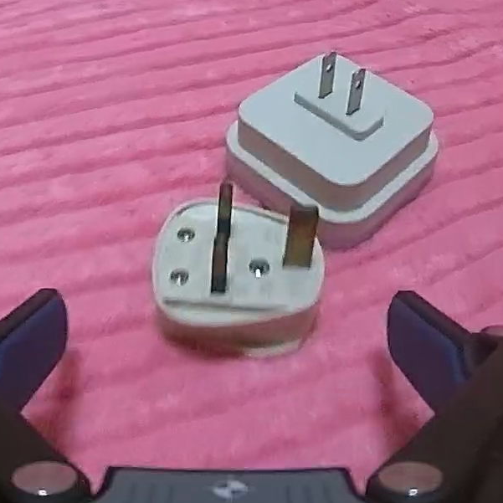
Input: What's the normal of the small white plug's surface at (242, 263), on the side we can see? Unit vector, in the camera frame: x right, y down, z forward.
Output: (0.06, -0.60, -0.80)
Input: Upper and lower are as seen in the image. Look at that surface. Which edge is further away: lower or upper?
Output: The upper edge
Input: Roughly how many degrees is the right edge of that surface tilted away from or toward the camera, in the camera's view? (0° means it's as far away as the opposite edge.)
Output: 3 deg away from the camera
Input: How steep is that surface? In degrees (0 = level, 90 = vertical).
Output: 2 deg
